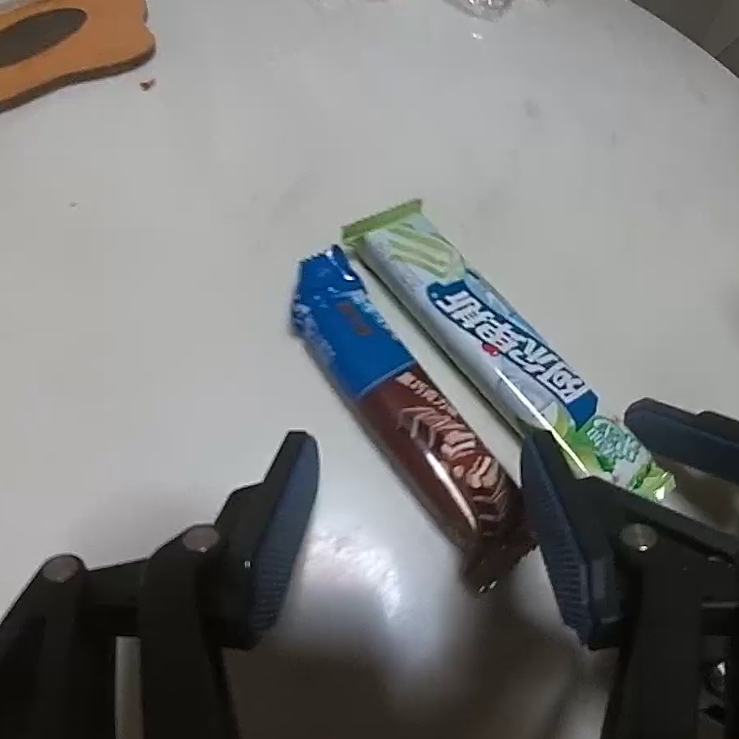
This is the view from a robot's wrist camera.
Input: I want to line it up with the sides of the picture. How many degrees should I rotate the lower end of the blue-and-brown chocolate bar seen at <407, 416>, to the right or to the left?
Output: turn it to the left by 37 degrees
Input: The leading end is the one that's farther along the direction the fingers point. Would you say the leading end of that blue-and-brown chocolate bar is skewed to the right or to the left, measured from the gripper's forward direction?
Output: to the left
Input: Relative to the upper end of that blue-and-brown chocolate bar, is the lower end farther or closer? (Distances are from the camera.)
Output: closer
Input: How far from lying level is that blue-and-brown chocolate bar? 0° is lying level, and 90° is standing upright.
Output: 0 degrees
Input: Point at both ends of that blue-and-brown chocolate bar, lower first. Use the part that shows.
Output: <522, 565> and <298, 263>
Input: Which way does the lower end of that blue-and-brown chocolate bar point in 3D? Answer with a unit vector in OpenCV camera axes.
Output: [0.55, 0.77, -0.33]
